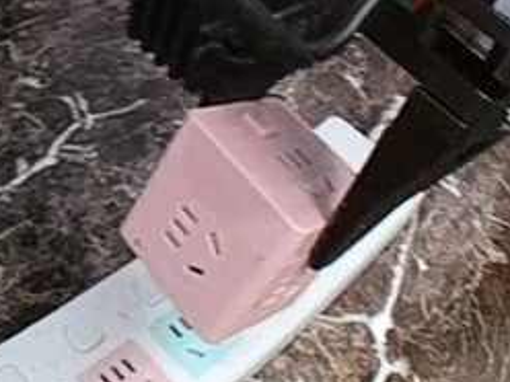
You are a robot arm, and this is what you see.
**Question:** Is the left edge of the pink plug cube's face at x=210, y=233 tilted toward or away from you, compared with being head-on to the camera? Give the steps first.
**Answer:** Normal (right, down, forward): [-0.56, 0.19, -0.81]
Result: Away

